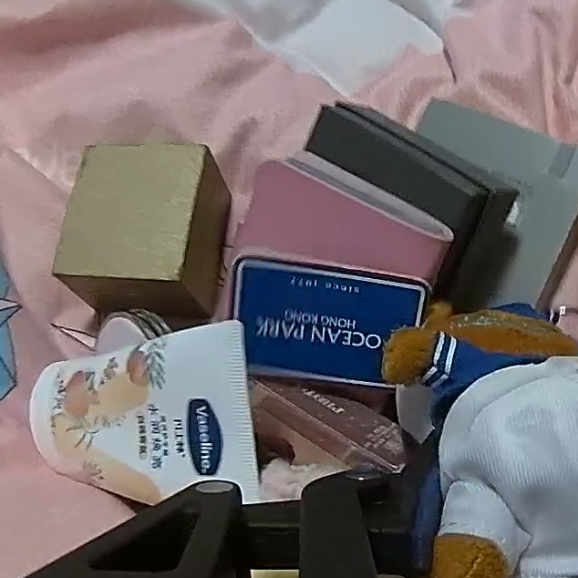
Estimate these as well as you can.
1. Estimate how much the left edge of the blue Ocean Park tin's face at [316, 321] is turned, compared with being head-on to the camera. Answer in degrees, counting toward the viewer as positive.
3
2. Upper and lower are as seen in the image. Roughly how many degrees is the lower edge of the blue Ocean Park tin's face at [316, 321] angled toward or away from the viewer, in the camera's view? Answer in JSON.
{"direction": "away", "degrees": 8}
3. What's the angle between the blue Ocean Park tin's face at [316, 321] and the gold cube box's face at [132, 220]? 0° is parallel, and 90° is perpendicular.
29 degrees
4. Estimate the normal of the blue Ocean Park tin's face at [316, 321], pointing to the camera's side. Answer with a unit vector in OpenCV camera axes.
[0.00, 0.09, -1.00]
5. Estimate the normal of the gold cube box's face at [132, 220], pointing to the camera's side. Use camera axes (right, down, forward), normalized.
[-0.18, -0.37, -0.91]
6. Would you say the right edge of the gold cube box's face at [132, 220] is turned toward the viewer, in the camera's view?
Yes
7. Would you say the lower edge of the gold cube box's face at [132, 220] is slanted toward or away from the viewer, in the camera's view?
Toward
